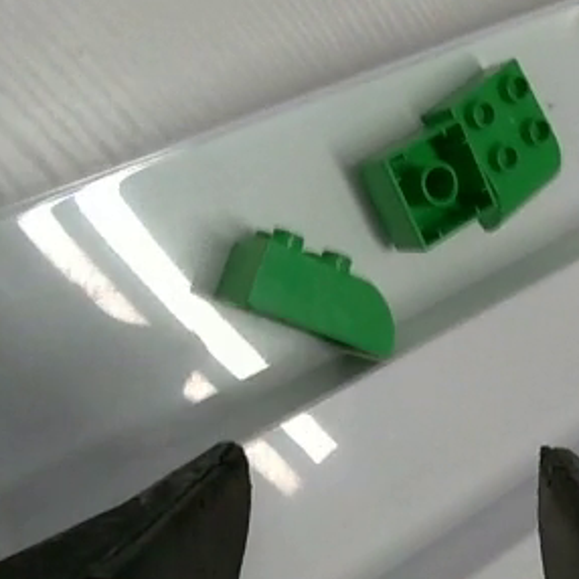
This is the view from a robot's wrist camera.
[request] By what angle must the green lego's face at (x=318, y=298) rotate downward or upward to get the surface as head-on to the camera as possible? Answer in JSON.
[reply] {"turn": "up", "degrees": 1}
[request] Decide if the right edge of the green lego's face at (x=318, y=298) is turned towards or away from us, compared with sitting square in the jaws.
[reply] away
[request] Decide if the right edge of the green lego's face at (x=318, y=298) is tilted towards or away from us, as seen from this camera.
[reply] away
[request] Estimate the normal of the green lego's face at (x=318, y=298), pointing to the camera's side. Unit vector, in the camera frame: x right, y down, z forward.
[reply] x=0.34, y=0.01, z=-0.94
